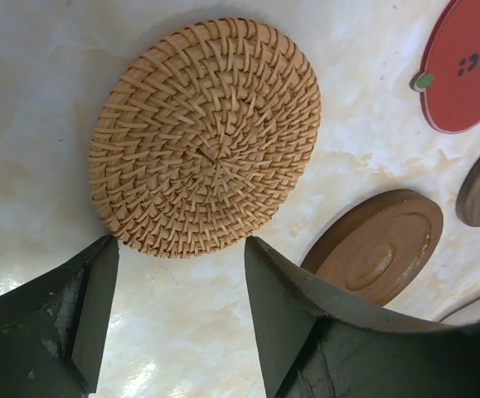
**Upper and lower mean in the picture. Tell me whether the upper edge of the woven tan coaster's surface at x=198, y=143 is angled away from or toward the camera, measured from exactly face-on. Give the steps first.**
Normal (right, down, forward): [0.45, 0.50, -0.74]
Result: Toward the camera.

